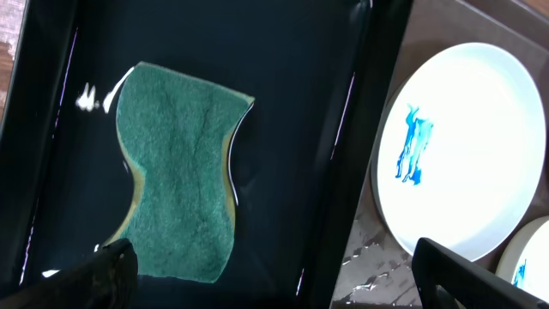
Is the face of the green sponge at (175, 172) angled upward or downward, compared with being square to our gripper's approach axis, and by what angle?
19° up
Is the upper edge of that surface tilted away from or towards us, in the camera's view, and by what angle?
11° towards
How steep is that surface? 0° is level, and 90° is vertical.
1°
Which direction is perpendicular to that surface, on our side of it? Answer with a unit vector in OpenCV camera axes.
(0.30, 0.12, -0.95)
